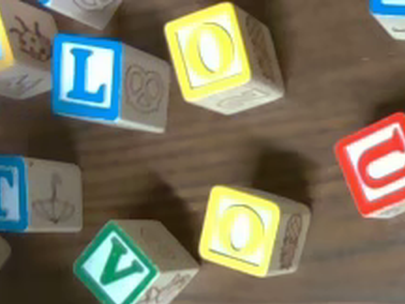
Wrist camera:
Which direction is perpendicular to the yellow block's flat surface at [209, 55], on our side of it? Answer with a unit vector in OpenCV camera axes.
x=-0.53, y=-0.08, z=-0.84
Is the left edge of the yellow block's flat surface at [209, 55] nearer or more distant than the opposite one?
more distant
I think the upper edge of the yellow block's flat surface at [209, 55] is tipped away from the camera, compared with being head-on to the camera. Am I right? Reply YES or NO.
YES
